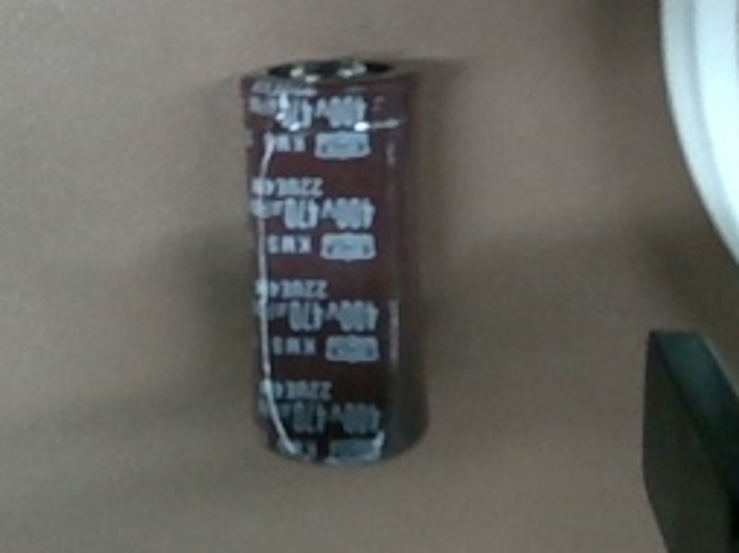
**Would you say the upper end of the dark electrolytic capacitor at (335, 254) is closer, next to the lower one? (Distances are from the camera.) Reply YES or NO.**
YES

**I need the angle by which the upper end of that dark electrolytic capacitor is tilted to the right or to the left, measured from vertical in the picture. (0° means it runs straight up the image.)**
4° left

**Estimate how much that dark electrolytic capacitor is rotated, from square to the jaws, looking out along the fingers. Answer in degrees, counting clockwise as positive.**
-2

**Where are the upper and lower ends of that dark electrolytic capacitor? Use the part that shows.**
(322, 61) and (348, 463)

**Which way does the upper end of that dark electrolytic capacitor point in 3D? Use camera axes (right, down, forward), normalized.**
[-0.06, -0.94, -0.32]

